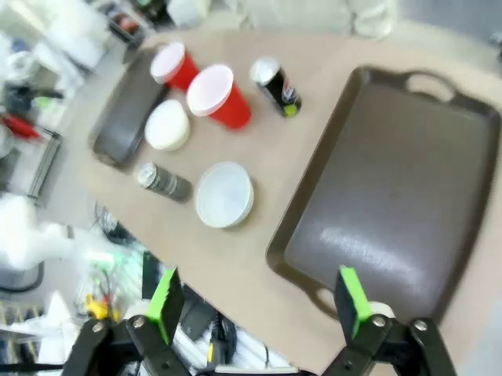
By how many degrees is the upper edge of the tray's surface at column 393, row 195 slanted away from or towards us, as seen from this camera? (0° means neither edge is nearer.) Away from us by 16°
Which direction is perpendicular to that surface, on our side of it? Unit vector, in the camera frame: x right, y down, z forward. x=-0.48, y=-0.30, z=-0.82
